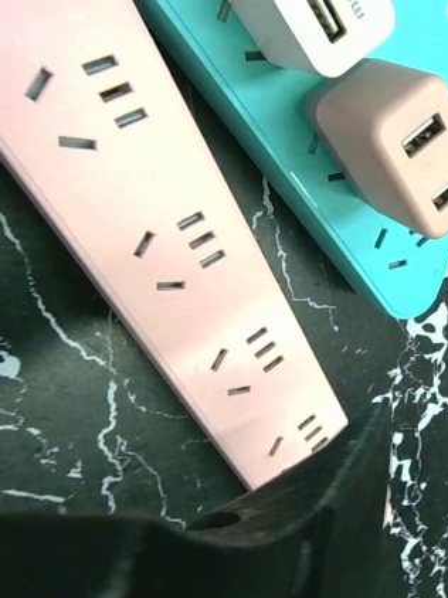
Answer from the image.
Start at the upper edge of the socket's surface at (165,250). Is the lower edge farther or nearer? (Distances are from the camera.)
farther

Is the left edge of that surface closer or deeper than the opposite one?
closer

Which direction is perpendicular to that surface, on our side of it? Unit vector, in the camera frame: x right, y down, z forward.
(0.41, 0.23, -0.88)

